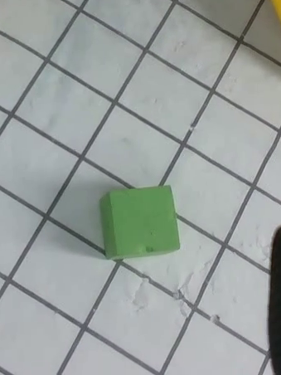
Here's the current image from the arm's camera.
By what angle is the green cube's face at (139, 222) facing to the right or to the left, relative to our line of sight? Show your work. Normal (right, down, forward): x=0.20, y=-0.18, z=-0.96
Result: 11 degrees right.
